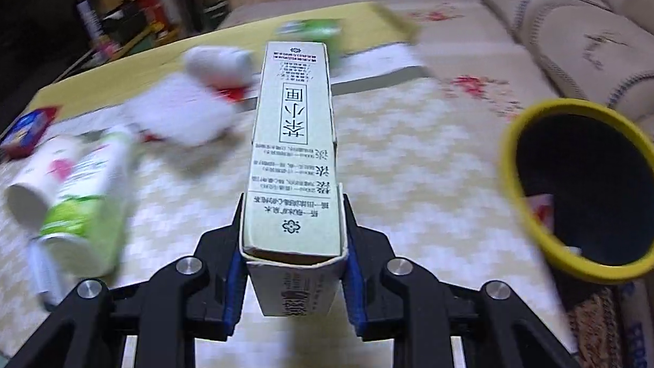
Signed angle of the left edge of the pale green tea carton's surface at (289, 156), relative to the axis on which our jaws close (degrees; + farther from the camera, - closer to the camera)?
3
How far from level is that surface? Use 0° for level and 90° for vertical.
10°
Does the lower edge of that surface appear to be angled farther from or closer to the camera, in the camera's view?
Closer
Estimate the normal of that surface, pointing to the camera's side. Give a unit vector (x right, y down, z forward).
x=0.03, y=-0.59, z=-0.81
